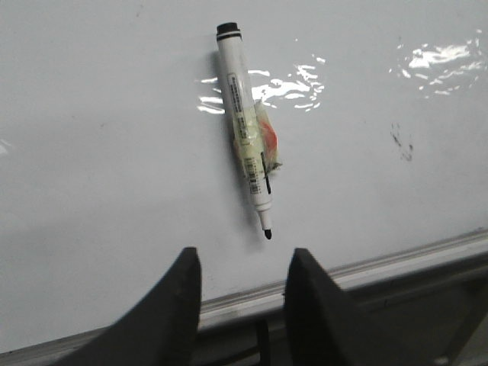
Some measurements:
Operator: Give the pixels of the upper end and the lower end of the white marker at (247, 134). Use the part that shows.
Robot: (224, 23) and (269, 238)
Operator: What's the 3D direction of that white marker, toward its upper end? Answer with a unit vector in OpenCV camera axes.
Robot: [-0.21, -0.96, -0.20]
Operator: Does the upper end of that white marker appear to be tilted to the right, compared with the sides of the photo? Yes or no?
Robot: No.
